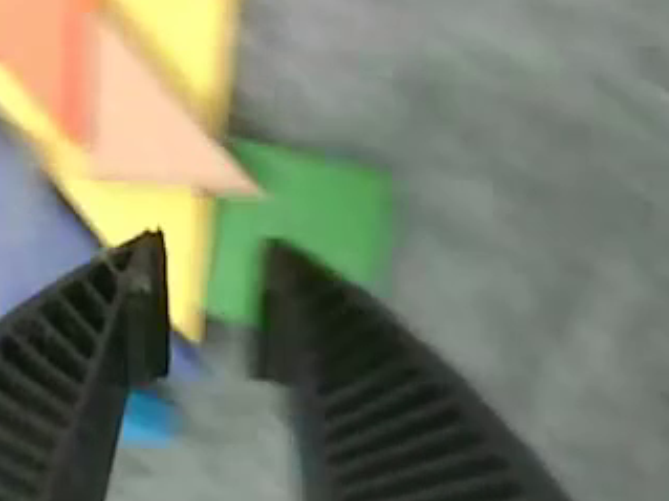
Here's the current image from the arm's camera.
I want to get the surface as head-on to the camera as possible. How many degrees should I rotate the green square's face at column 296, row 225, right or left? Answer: Turn it 7 degrees left.
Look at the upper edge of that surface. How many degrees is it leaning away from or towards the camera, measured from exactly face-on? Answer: 10 degrees towards.
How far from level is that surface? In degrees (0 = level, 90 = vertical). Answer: 0 degrees.
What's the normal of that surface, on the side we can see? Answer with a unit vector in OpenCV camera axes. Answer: [0.17, 0.19, -0.97]
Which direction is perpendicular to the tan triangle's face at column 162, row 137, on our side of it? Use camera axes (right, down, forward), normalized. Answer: [-0.04, 0.16, -0.99]
